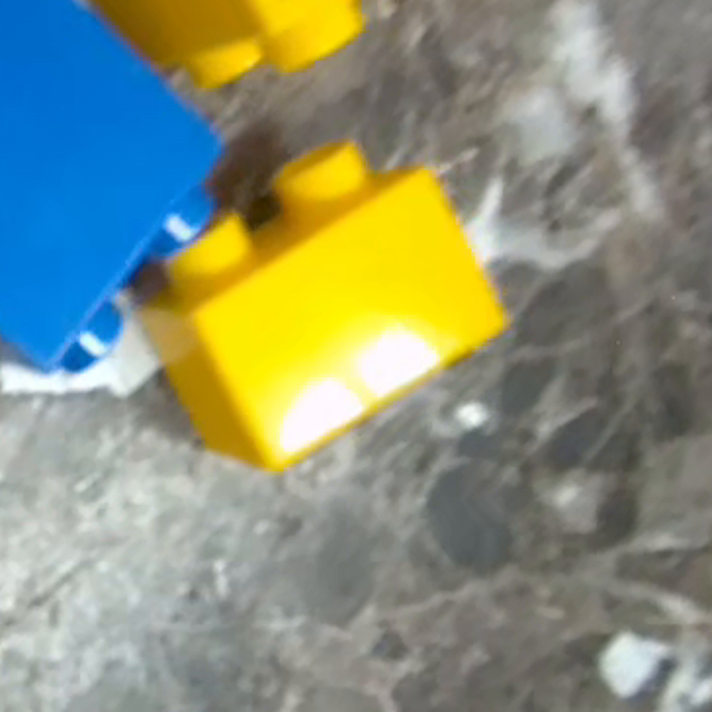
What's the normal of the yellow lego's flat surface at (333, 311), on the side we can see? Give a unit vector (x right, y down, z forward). (0.52, 0.06, -0.85)
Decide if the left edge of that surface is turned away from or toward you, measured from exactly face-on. Toward
